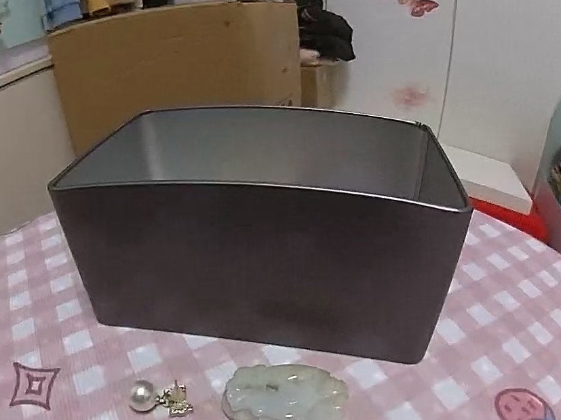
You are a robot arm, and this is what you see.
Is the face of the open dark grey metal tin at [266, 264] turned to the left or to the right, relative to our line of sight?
To the left.
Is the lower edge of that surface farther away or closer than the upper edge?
Farther away.
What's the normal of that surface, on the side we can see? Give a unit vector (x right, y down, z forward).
(-0.14, 0.49, -0.86)
